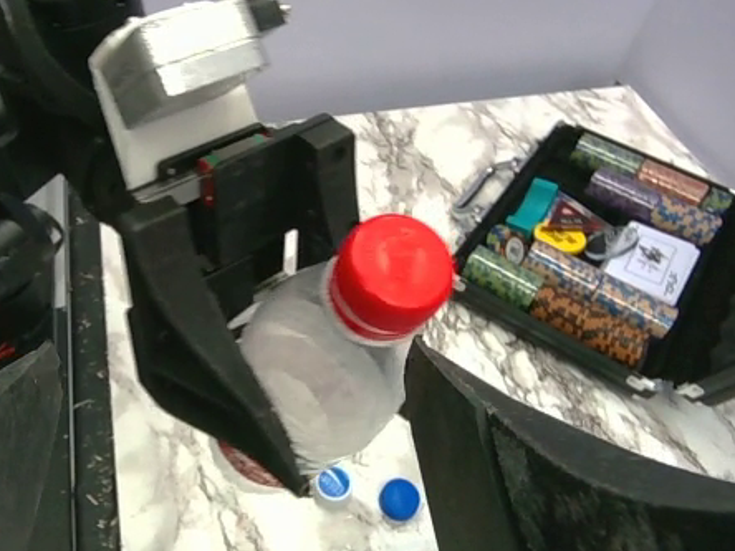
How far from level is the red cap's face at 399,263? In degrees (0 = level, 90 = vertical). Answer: 19°.
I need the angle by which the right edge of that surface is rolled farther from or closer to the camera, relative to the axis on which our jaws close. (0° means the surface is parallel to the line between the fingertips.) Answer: 9° farther.
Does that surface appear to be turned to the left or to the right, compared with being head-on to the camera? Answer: Right.
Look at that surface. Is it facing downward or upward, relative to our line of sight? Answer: Up.
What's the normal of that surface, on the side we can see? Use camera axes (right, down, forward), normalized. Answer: (0.30, -0.35, -0.89)
